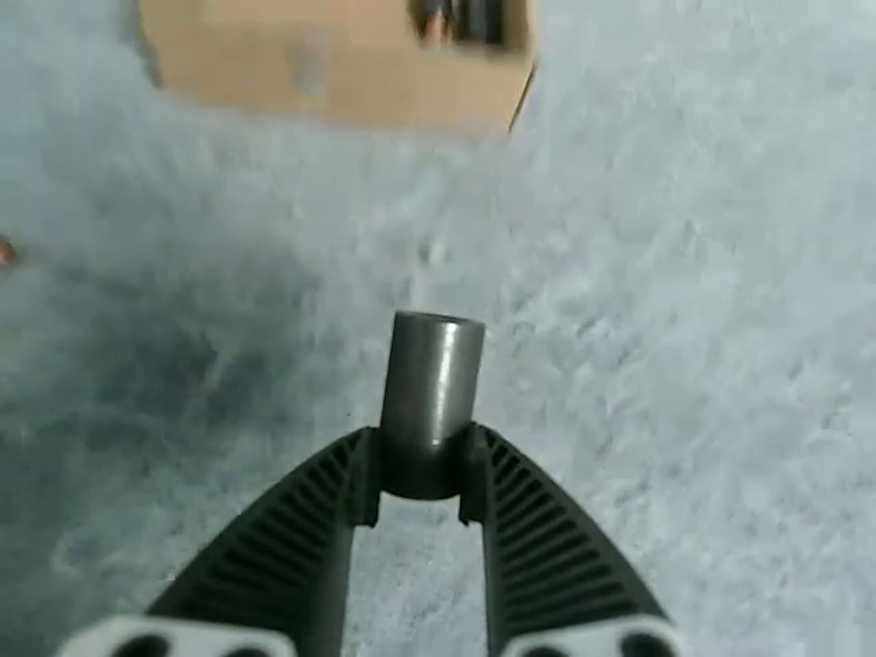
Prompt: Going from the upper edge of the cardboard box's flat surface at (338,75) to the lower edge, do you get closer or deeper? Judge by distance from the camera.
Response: deeper

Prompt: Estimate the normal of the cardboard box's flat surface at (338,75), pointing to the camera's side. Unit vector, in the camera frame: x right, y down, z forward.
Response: [-0.02, 0.95, -0.32]

